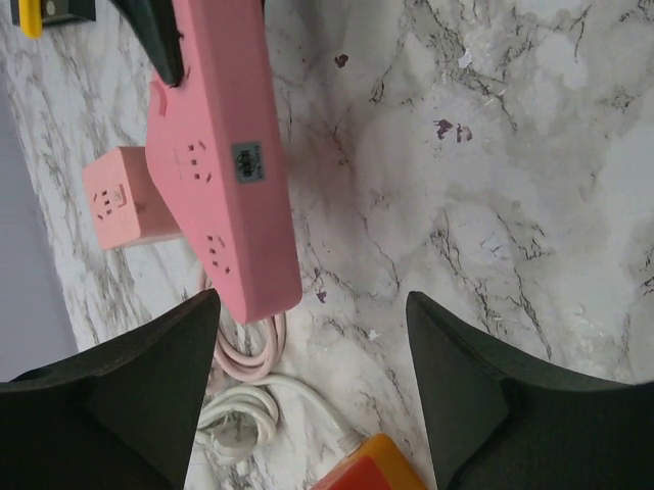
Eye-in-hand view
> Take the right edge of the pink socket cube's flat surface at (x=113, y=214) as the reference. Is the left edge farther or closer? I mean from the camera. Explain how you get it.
Normal (right, down, forward): (-0.58, 0.16, -0.80)
Result: farther
